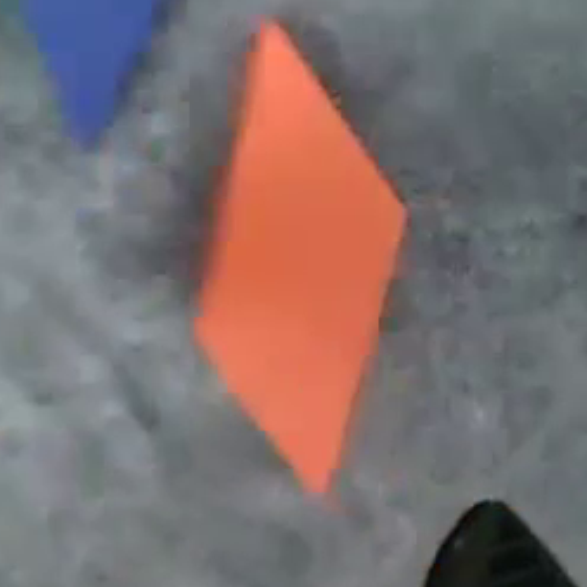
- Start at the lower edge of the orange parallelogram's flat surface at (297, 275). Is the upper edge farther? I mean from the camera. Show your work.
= Normal (right, down, forward): x=0.15, y=0.42, z=-0.89
Result: nope
